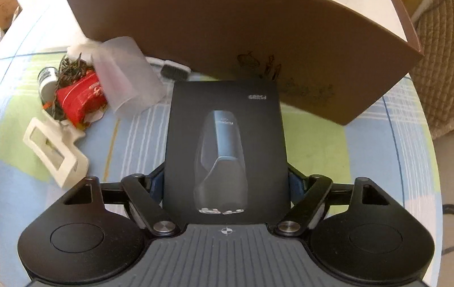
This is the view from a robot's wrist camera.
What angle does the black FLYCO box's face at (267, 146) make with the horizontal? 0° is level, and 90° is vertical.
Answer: 2°
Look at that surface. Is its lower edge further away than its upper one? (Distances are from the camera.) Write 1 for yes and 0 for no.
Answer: 0
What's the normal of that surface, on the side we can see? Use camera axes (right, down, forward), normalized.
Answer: [0.02, -0.33, -0.94]
